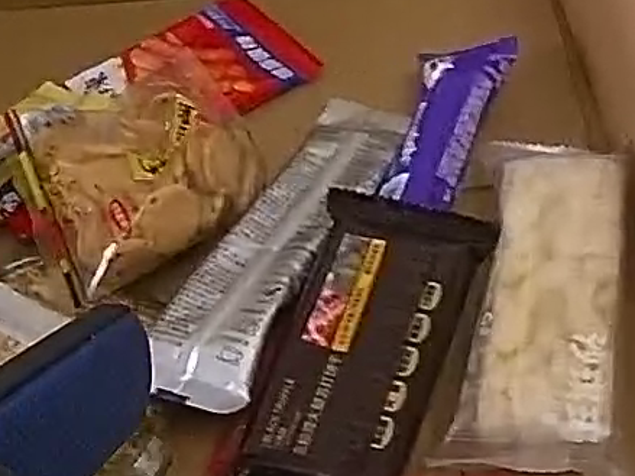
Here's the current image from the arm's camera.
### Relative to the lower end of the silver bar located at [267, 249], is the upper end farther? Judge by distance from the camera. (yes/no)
Yes

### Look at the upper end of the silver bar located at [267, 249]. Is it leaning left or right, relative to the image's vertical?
Right

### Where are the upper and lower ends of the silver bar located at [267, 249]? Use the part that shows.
[372, 96] and [163, 402]

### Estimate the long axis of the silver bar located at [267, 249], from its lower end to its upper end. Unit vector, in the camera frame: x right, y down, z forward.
x=0.38, y=-0.59, z=0.71

